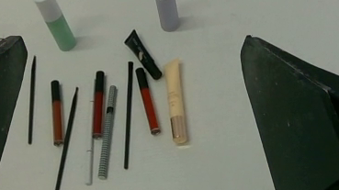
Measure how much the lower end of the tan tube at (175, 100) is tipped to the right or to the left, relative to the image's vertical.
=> To the right by 6 degrees.
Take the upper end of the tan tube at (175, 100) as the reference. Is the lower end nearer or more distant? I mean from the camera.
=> Nearer.
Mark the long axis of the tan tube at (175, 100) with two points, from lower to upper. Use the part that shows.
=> (180, 144) and (170, 59)
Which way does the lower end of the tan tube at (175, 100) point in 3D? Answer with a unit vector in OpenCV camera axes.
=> (0.08, 0.82, -0.56)
